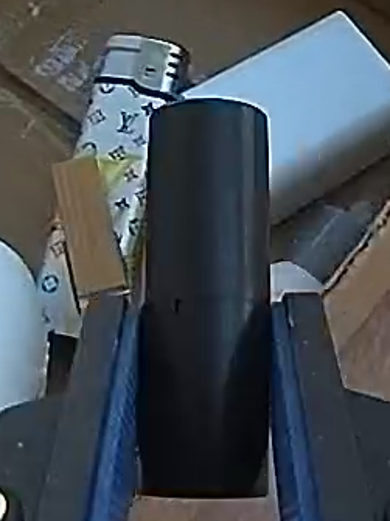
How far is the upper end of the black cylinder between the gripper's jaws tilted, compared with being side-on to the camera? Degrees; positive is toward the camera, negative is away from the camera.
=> -18
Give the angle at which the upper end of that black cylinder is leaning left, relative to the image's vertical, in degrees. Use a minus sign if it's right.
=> -4
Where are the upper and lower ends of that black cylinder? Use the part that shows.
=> (219, 99) and (195, 497)
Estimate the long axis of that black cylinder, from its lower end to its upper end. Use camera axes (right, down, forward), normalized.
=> [0.06, -0.94, 0.33]
